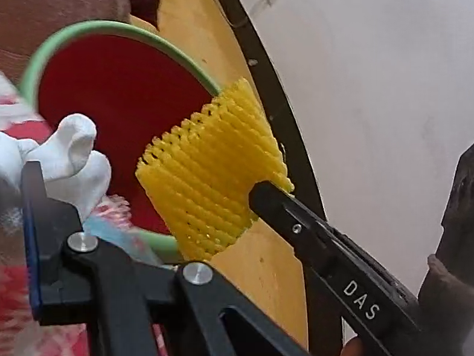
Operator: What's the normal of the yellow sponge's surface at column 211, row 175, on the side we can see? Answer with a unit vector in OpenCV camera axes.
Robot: (0.44, 0.23, -0.87)
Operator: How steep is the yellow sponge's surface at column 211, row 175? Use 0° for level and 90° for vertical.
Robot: 48 degrees
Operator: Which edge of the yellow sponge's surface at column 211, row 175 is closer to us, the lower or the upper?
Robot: The upper edge
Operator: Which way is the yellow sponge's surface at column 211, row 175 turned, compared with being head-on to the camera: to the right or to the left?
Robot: To the right
